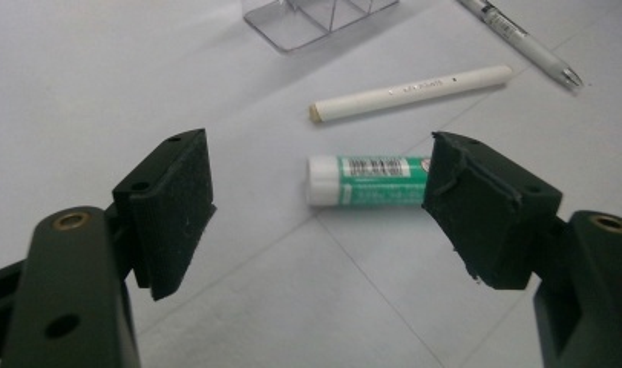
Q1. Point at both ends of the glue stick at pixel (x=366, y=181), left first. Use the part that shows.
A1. (x=307, y=179) and (x=429, y=183)

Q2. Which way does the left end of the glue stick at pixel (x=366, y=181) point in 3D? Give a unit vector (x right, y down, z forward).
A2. [-1.00, -0.03, -0.07]

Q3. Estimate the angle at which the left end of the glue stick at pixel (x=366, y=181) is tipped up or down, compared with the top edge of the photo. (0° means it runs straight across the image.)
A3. 2° up

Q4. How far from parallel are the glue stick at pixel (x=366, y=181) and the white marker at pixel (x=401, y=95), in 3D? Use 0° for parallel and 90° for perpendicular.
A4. 18°

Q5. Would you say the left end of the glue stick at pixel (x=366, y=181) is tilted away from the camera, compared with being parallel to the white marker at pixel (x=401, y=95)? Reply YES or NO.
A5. YES

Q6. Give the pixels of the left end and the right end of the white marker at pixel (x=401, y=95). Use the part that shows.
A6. (x=309, y=114) and (x=512, y=71)

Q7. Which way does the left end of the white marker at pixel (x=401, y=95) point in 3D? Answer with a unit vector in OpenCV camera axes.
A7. [-0.95, 0.24, -0.22]

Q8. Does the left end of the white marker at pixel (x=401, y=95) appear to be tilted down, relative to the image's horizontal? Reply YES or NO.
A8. YES

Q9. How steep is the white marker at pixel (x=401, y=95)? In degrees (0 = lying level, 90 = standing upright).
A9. 1°

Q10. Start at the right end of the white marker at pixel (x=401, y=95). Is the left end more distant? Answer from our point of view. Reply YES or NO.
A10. NO

